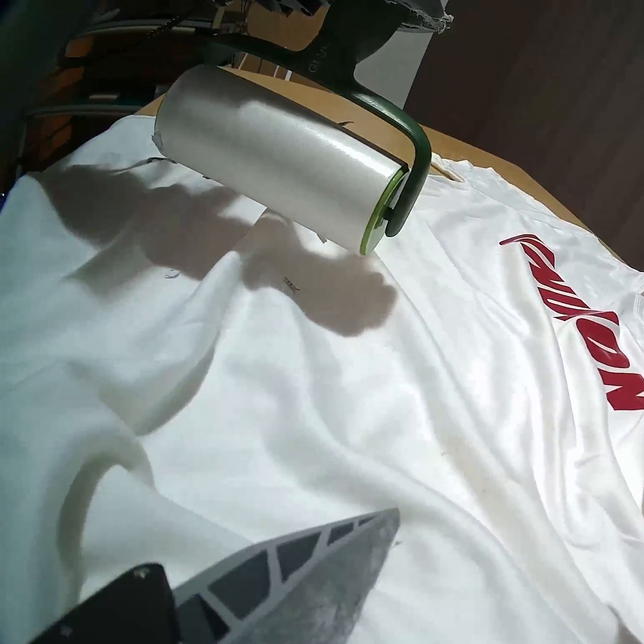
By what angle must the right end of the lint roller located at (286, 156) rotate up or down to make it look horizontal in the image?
Turn it 28° up

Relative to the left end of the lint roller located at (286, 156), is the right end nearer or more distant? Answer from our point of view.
Nearer

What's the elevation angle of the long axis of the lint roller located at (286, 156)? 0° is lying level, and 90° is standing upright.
7°

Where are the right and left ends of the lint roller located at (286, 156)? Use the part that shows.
(402, 223) and (164, 96)

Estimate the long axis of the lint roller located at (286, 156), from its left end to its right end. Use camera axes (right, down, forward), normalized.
x=0.86, y=0.47, z=-0.18

